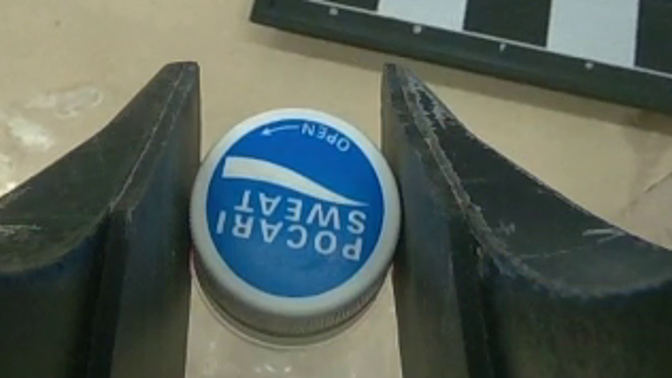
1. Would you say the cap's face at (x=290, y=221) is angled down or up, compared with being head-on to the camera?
Up
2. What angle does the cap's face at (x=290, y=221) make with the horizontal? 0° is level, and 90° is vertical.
4 degrees
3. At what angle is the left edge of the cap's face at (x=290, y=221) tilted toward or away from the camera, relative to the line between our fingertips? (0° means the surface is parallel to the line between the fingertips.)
Away from the camera by 1 degree
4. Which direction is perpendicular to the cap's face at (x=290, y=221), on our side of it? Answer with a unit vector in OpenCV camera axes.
x=0.02, y=-0.29, z=-0.96
